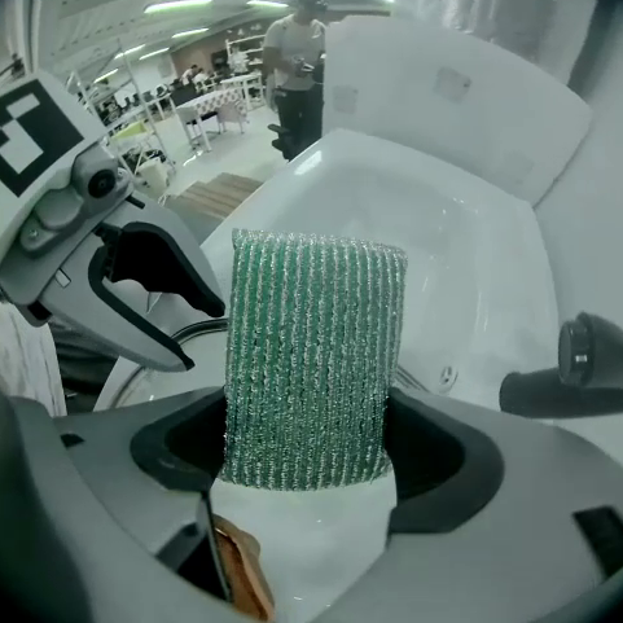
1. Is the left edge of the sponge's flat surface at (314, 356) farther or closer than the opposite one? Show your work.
Normal (right, down, forward): [0.13, -0.06, -0.99]
Result: Closer
